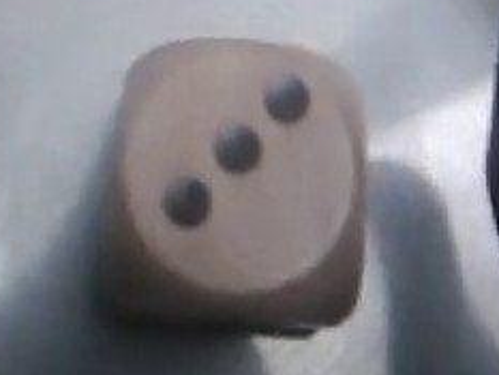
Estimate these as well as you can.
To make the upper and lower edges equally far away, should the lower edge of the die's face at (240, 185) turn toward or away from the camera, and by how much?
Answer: Turn it away from the camera by 6°.
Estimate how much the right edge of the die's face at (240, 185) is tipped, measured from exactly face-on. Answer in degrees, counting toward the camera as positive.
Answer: -6
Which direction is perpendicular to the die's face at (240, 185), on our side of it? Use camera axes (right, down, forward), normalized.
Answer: (0.12, -0.10, -0.99)
